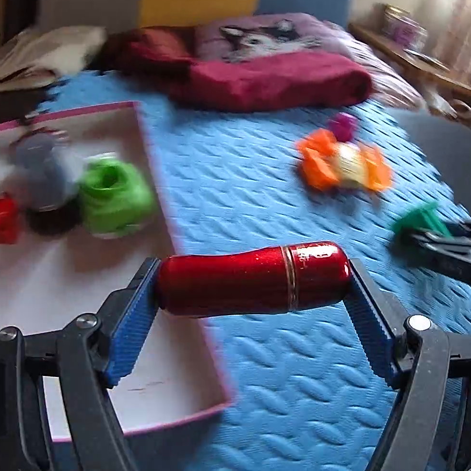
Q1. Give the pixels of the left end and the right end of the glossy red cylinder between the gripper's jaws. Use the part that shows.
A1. <156, 291> and <349, 267>

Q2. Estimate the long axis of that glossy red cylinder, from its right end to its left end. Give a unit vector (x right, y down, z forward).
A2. (-0.99, 0.11, 0.00)

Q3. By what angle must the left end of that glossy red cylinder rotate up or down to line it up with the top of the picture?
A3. turn it up by 7°

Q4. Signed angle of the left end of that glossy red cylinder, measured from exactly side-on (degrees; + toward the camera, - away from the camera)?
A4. 3

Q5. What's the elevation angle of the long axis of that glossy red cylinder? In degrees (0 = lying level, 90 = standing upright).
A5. 13°

